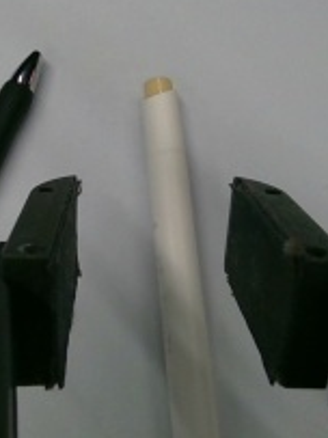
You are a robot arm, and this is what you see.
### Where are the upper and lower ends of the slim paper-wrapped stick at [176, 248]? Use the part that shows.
[158, 78] and [196, 437]

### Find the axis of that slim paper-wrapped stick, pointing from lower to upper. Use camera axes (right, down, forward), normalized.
(-0.09, -0.95, 0.31)

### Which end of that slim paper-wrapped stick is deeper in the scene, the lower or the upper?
Upper.

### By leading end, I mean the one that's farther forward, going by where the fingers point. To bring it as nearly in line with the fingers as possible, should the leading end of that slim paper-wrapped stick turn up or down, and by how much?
Turn it 49 degrees down.

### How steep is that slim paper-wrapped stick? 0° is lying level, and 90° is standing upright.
3 degrees.

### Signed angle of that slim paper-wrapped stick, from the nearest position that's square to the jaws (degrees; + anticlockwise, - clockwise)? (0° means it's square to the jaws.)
4

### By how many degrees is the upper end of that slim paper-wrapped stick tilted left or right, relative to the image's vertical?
6 degrees left.

